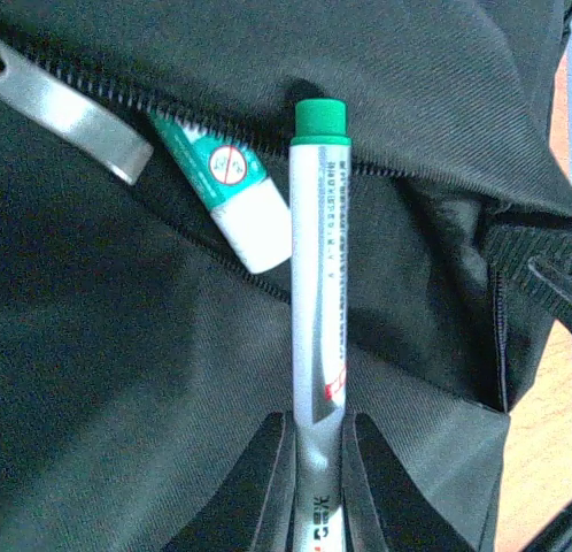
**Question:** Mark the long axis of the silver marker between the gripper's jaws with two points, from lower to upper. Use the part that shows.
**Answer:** (317, 551) and (321, 99)

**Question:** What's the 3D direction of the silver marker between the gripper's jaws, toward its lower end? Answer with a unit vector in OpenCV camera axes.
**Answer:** (0.00, 0.99, 0.16)

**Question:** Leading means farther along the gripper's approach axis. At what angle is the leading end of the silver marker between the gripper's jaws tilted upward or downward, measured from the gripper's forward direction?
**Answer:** Upward by 75 degrees

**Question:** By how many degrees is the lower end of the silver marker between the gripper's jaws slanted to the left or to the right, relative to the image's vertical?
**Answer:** 0 degrees

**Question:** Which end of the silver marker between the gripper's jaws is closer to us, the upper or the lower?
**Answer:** The upper end

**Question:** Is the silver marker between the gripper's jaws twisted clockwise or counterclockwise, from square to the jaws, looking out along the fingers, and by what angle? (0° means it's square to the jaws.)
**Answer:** Clockwise by 1 degree

